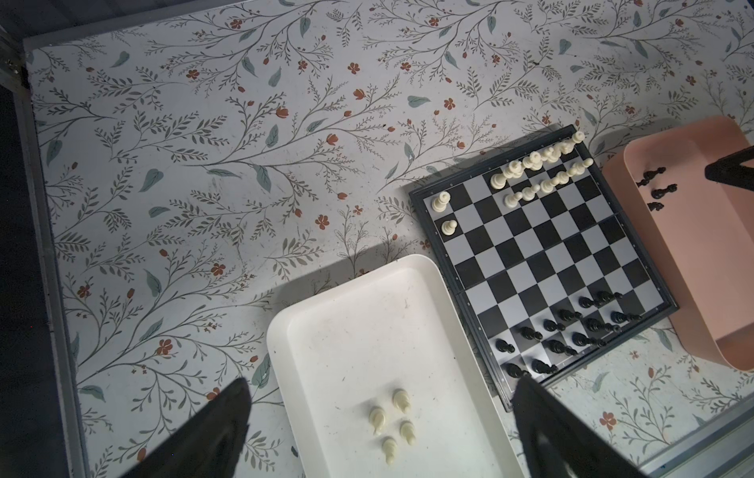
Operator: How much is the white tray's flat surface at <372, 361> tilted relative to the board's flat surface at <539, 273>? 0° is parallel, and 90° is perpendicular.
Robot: 0°
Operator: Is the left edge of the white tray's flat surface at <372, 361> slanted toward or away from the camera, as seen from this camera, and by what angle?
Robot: Toward the camera by 3°
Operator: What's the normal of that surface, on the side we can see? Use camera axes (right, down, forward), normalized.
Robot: [0.06, -0.21, -0.98]
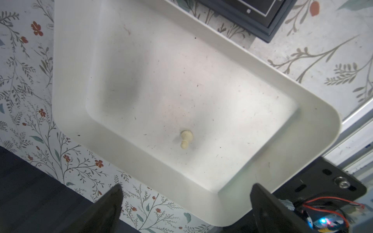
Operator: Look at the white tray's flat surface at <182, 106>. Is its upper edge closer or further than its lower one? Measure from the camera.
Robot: Closer
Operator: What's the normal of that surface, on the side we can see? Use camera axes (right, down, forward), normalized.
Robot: [-0.20, 0.38, -0.90]
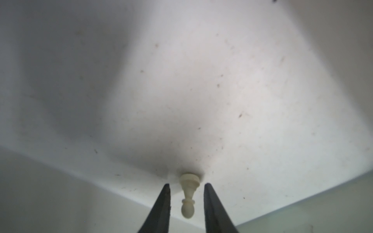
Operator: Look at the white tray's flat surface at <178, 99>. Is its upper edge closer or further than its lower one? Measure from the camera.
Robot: Closer
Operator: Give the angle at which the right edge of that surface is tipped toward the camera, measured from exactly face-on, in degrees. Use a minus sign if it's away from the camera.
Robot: 7
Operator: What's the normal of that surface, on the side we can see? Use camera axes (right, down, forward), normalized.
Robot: [-0.05, 0.55, -0.83]
